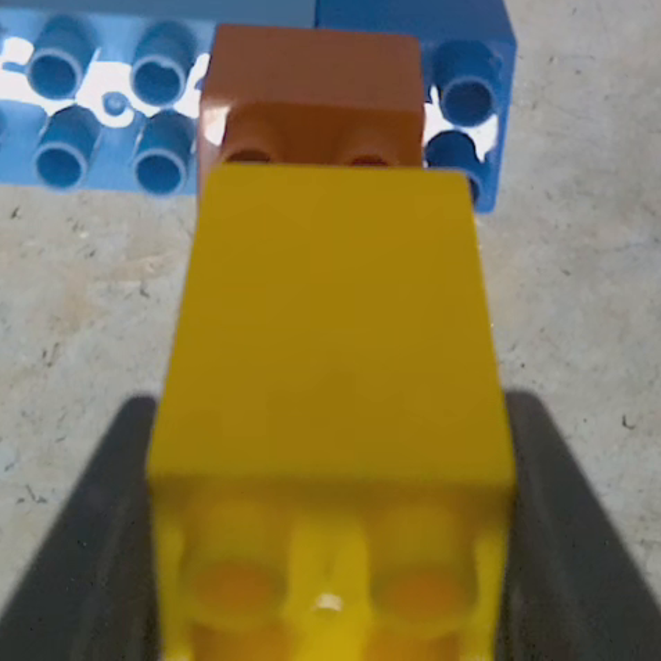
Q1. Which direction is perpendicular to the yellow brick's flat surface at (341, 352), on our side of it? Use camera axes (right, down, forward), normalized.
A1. (0.02, -0.66, -0.75)

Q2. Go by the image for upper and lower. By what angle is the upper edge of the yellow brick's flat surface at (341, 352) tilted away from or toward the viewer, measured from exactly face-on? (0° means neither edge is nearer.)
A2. Away from the viewer by 40 degrees.

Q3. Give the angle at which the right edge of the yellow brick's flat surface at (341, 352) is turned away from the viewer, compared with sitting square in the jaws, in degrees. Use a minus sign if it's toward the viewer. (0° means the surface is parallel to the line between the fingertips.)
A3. 1

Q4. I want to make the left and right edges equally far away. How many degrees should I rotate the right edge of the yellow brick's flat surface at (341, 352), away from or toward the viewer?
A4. Turn it toward the viewer by 2 degrees.

